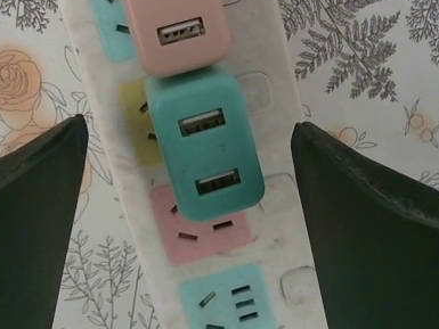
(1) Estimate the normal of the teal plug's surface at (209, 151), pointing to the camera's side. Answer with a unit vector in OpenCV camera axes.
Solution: x=0.13, y=0.34, z=-0.93
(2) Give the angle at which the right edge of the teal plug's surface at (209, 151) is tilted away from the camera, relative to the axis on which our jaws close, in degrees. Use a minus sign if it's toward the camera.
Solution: 4
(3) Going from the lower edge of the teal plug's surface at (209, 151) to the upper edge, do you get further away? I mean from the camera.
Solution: Nope
